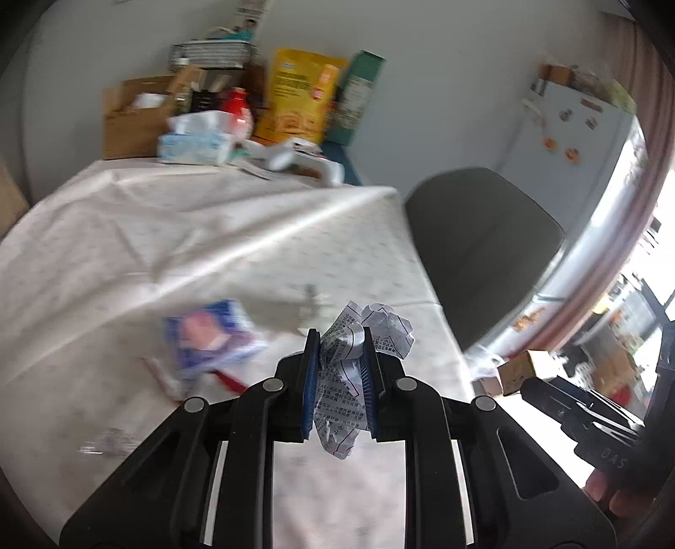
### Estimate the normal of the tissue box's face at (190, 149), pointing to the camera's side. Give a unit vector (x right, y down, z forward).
(0.22, 0.42, -0.88)

